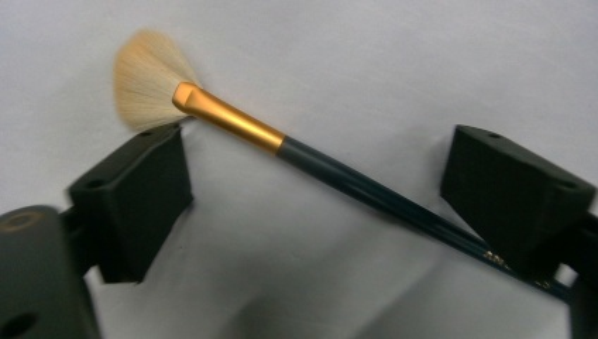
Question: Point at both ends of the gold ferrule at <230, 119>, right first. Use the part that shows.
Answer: <280, 145> and <175, 90>

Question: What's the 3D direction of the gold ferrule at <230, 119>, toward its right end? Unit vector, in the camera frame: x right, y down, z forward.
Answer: (0.89, 0.47, 0.00)

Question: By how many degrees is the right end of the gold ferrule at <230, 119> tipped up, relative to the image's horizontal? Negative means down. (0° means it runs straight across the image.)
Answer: -28

